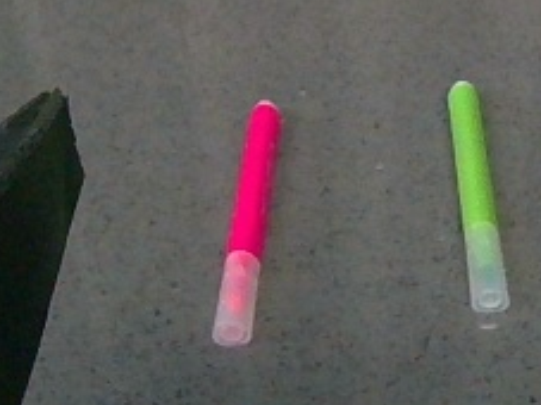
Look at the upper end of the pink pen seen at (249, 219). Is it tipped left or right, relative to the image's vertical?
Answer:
right
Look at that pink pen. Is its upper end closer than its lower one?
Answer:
no
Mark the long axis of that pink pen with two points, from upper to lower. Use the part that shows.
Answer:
(267, 101) and (230, 346)
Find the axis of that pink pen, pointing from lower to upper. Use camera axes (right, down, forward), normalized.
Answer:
[0.09, -0.74, 0.67]
